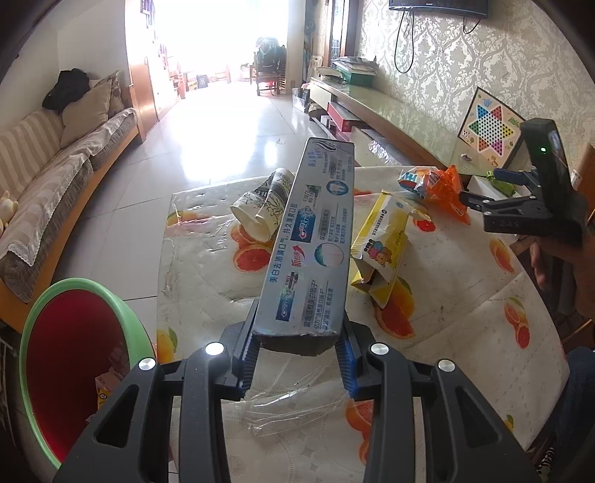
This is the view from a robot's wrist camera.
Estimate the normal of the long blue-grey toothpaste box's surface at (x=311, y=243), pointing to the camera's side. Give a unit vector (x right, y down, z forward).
(0.00, -0.56, -0.83)
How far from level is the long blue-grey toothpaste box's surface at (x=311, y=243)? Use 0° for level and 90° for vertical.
8°.
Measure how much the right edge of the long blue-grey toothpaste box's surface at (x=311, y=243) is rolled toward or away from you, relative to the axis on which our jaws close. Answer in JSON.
{"direction": "toward", "degrees": 1}
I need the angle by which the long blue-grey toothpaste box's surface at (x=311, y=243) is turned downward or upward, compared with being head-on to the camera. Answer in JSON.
{"direction": "up", "degrees": 34}
